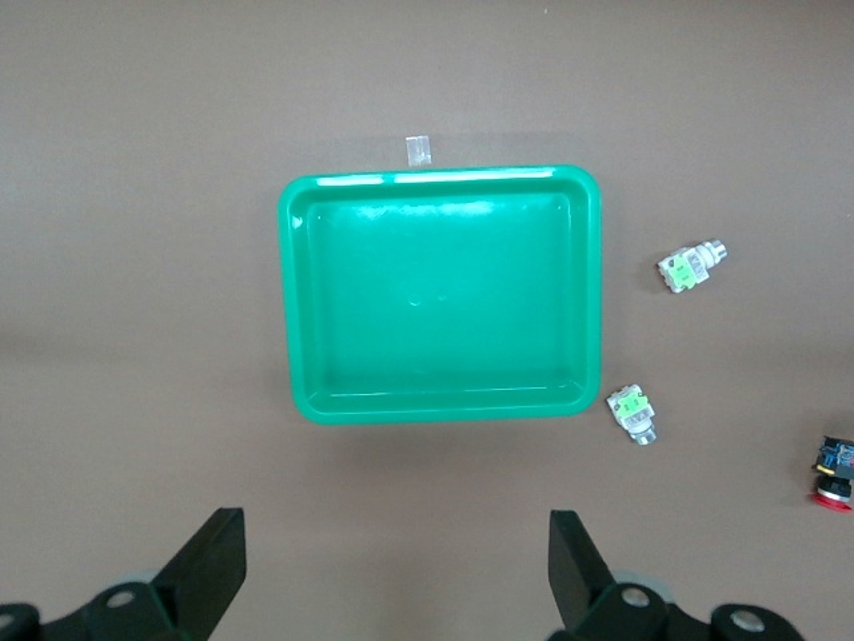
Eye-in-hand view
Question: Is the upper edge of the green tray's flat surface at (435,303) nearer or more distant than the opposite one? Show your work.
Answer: Normal (right, down, forward): x=-0.01, y=0.18, z=-0.98
Result: nearer

